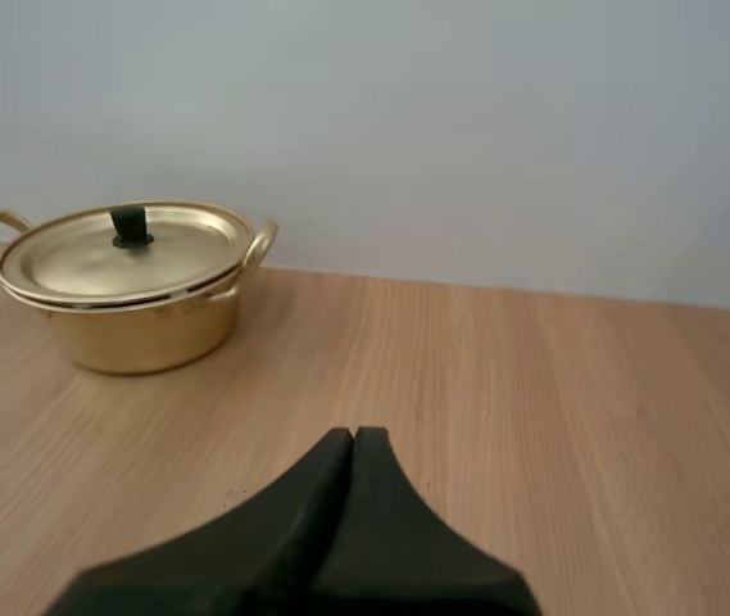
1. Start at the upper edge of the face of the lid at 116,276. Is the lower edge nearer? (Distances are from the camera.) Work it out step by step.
Normal (right, down, forward): [0.00, -0.84, -0.54]
Result: yes
